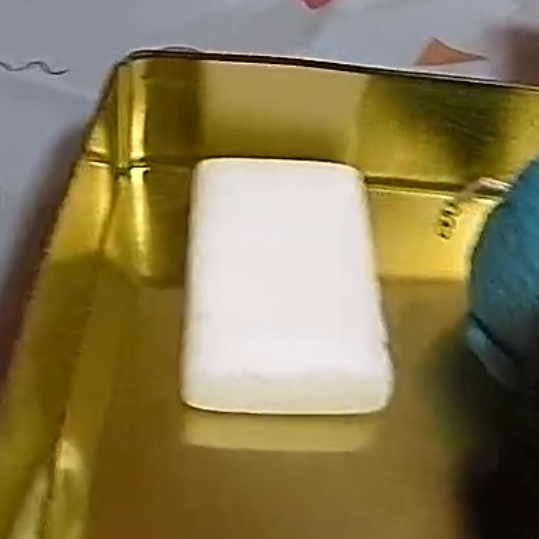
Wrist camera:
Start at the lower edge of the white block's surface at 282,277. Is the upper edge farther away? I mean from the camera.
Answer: yes
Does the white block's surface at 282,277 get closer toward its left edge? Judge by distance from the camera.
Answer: yes
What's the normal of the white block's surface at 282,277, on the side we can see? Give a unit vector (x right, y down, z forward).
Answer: x=0.13, y=-0.68, z=-0.72
